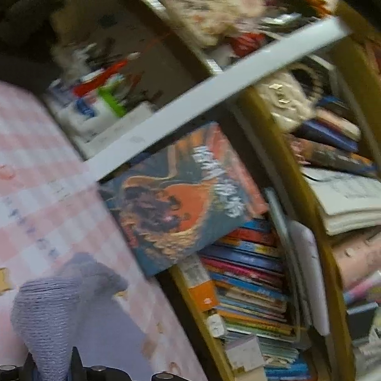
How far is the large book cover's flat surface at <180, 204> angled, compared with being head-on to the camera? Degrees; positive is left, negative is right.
-4

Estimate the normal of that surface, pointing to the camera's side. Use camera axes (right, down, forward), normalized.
x=0.10, y=-0.18, z=-0.98

